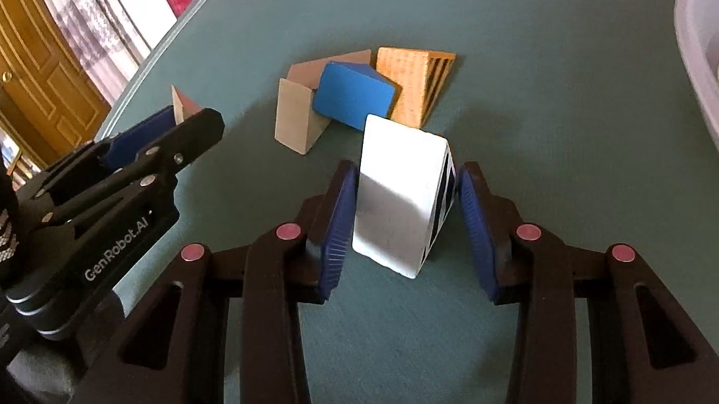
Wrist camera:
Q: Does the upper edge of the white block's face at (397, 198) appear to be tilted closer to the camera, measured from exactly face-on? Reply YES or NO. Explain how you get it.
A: Normal (right, down, forward): [-0.56, 0.40, -0.73]
Result: YES
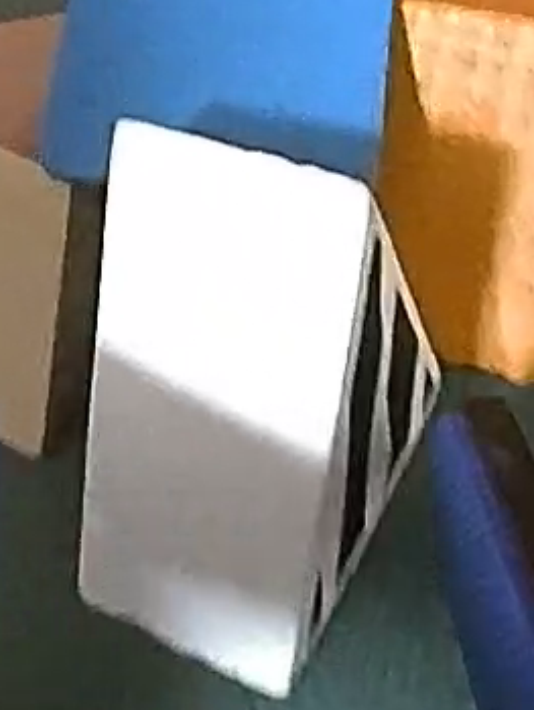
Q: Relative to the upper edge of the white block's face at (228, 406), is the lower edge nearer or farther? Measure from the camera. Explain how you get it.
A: Normal (right, down, forward): [-0.50, 0.28, -0.82]
Result: Farther.
